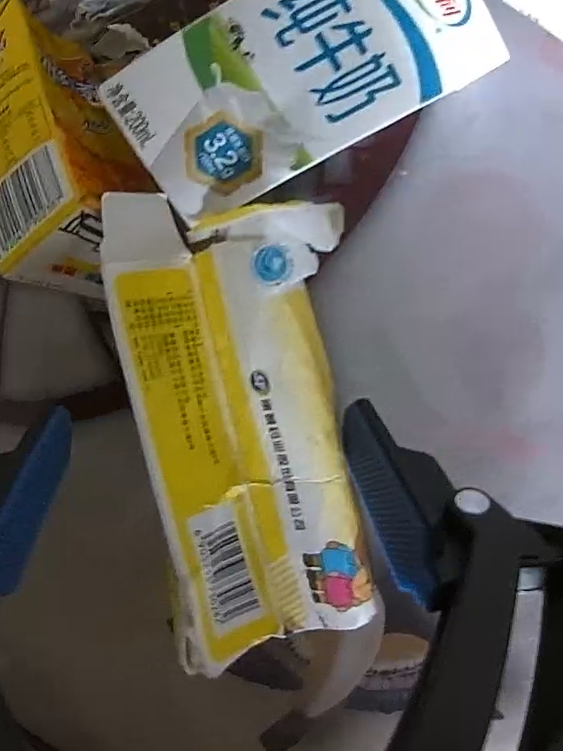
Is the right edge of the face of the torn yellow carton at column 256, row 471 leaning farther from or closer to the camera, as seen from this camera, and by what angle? 5° farther.
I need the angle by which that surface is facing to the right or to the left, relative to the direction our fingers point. 1° left.
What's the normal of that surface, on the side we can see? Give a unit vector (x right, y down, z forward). [0.14, -0.19, -0.97]
